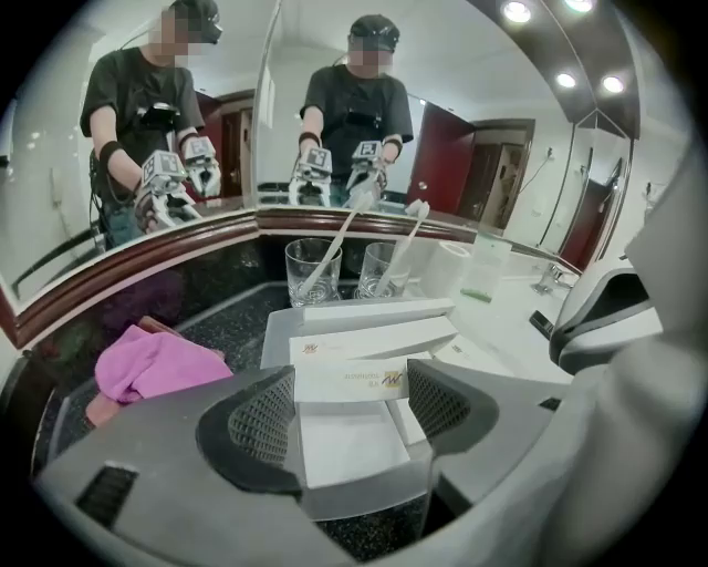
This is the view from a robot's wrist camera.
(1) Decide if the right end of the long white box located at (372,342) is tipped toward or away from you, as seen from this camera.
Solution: away from me
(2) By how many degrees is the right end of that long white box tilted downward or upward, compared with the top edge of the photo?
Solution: upward by 7 degrees
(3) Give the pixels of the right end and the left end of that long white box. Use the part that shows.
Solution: (456,329) and (289,348)
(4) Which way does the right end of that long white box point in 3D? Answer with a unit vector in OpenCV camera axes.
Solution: (0.96, 0.00, 0.28)
